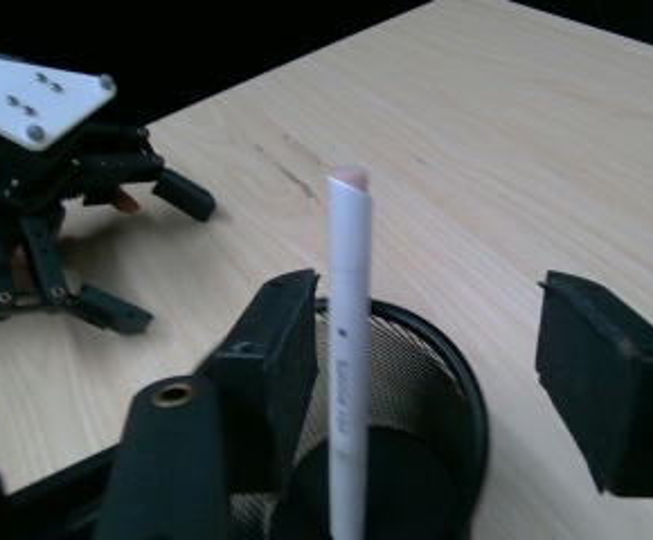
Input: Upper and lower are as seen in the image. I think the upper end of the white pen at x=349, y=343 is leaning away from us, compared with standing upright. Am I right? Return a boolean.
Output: True
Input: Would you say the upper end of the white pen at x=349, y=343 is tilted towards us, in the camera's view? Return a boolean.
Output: True
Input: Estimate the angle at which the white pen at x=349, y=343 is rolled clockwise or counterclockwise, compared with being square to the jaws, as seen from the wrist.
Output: CW by 2°
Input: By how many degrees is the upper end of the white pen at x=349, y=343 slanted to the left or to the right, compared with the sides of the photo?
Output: Right by 1°
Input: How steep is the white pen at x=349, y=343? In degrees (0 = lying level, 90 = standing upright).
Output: 62°
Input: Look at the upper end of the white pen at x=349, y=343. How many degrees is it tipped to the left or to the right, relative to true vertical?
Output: Right by 18°
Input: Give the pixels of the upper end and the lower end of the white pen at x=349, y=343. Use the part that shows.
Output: x=351, y=167 and x=346, y=539
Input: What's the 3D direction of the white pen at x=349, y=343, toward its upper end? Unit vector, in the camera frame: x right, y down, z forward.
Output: [0.00, -0.93, -0.37]
